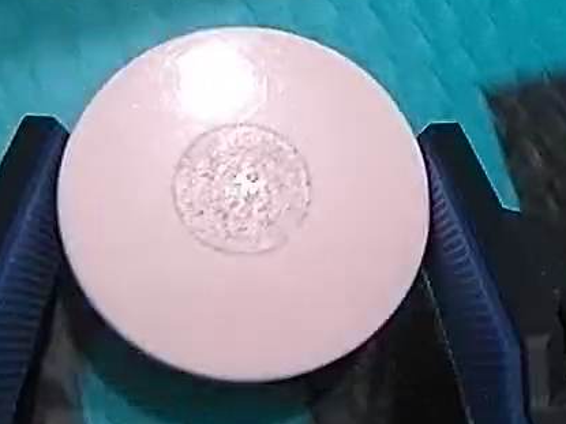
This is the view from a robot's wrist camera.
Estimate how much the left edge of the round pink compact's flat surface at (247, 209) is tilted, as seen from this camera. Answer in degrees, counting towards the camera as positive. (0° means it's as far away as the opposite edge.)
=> 5
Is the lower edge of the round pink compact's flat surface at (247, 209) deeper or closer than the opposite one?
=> Closer
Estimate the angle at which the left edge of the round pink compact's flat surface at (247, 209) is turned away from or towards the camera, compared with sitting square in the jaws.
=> 3 degrees towards
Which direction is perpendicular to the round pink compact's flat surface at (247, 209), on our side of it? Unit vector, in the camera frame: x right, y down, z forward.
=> (0.12, -0.23, -0.96)
